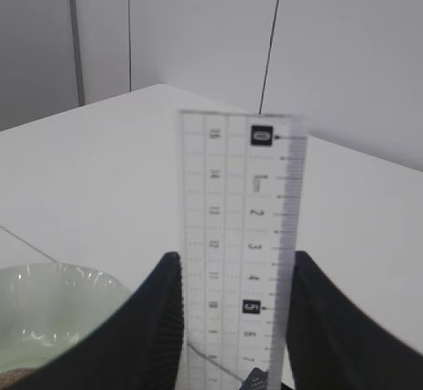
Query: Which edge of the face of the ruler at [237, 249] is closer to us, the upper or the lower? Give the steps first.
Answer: Normal (right, down, forward): [-0.20, 0.48, -0.86]
Result: Upper
